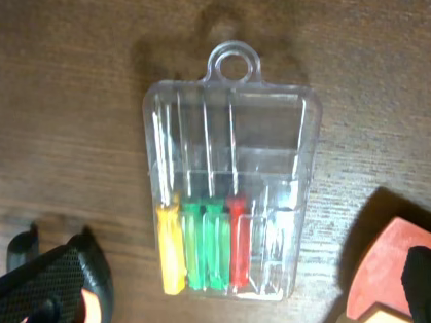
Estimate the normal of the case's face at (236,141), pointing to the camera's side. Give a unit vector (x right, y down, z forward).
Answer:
(-0.06, 0.45, -0.89)
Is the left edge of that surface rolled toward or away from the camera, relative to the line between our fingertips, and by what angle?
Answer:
1° toward
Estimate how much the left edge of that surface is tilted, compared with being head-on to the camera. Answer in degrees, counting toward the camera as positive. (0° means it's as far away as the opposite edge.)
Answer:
0
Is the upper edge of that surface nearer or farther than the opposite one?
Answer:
Nearer
